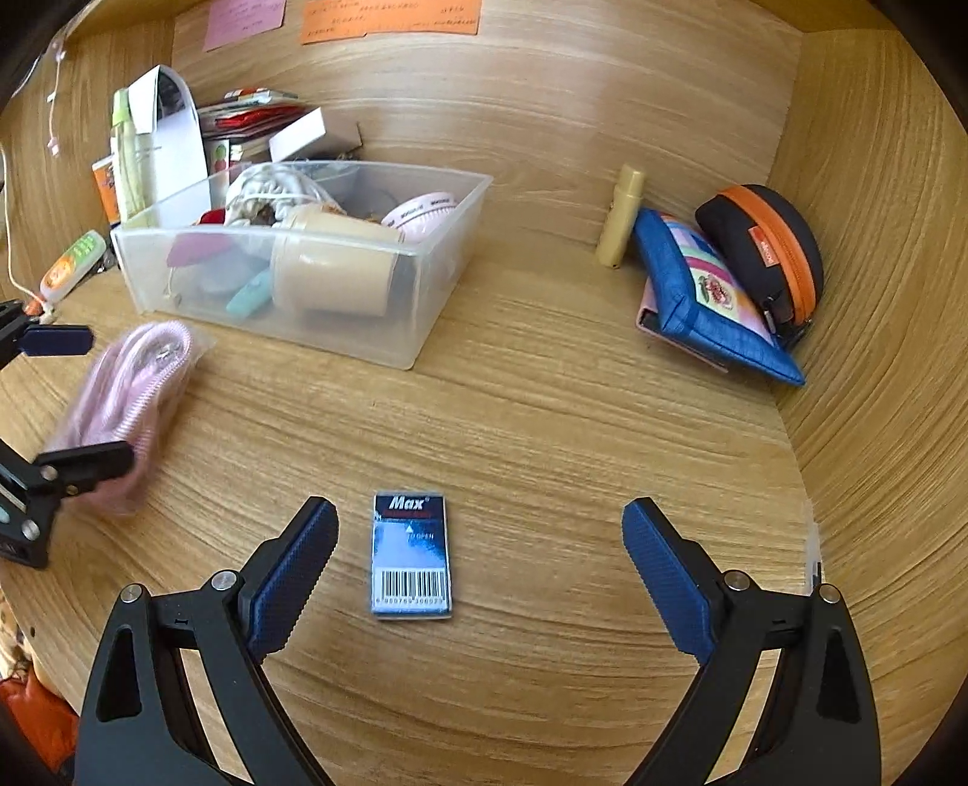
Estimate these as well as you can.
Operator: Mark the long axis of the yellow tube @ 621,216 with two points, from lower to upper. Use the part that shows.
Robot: 606,266 and 635,166
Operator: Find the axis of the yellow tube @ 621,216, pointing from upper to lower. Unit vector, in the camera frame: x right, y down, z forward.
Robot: x=-0.11, y=0.69, z=0.72
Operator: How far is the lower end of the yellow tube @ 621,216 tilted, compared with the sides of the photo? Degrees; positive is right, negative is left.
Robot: -16
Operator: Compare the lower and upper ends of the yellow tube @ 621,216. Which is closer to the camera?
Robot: the upper end
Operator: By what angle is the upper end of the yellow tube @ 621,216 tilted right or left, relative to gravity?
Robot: left by 1°
